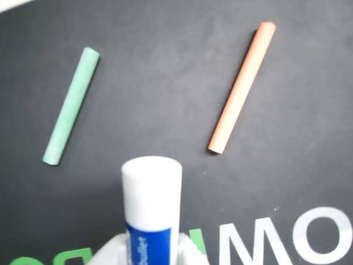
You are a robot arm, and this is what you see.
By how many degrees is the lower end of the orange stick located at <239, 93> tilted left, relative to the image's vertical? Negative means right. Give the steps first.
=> Ends: lower <214, 151>; upper <269, 21>
Result: 23
